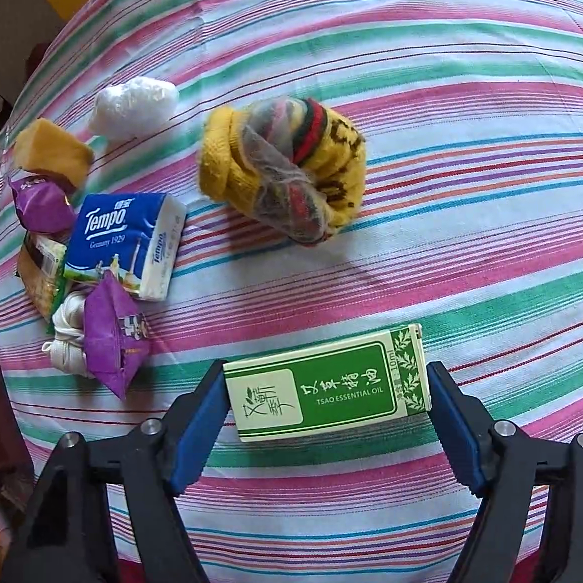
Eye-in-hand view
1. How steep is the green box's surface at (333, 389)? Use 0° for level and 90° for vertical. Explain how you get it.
Normal (right, down, forward): x=-0.26, y=-0.16, z=-0.95
Up: x=-0.30, y=-0.11, z=-0.95
Result: 4°
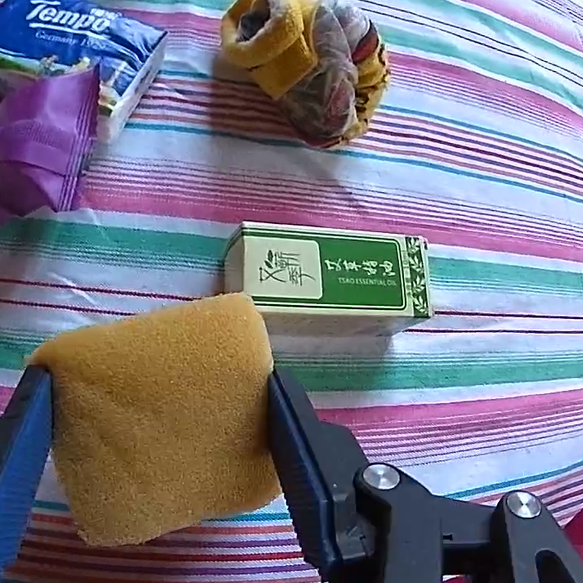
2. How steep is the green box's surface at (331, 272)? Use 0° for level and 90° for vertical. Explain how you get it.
Normal (right, down, forward): x=0.31, y=-0.21, z=-0.93
Up: x=0.33, y=-0.23, z=-0.92
Result: 2°
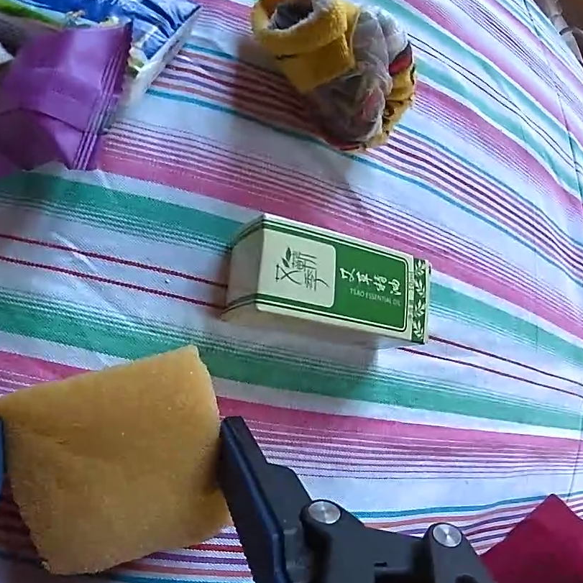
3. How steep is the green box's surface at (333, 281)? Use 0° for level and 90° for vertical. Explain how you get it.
Normal (right, down, forward): x=0.42, y=-0.14, z=-0.90
Up: x=0.46, y=-0.13, z=-0.88
Result: 2°
